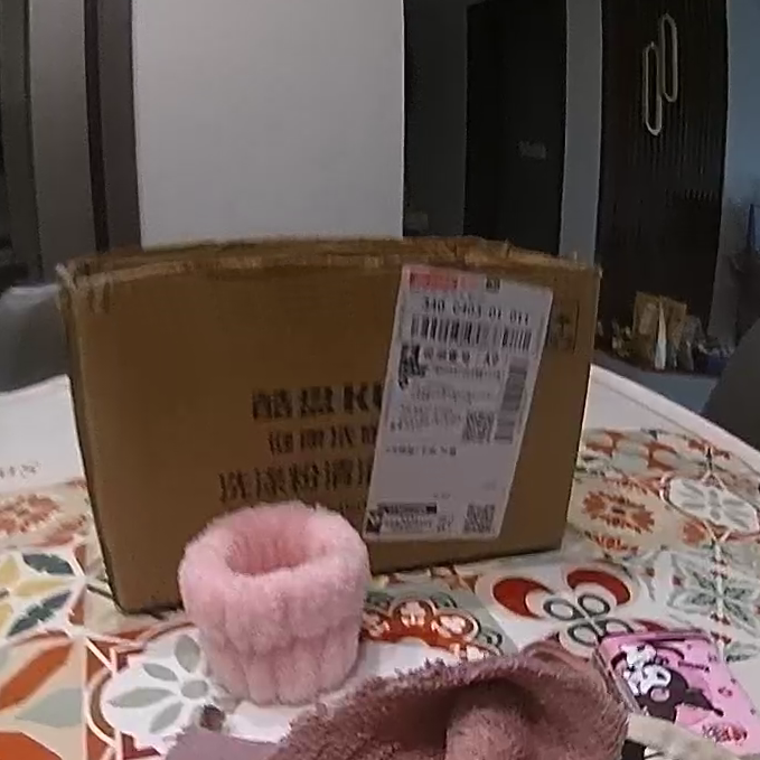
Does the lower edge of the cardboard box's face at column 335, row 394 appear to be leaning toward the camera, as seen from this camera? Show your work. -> Normal (right, down, forward): x=0.35, y=0.27, z=-0.90
Result: no
